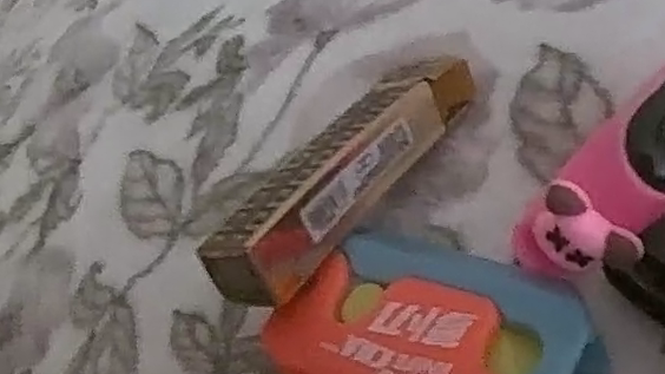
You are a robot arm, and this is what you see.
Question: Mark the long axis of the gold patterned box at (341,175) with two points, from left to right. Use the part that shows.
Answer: (226,298) and (467,63)

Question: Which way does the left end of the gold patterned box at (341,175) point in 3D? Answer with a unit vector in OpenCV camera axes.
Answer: x=-0.61, y=0.57, z=-0.55

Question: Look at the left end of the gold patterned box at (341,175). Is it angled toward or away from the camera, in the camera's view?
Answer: toward

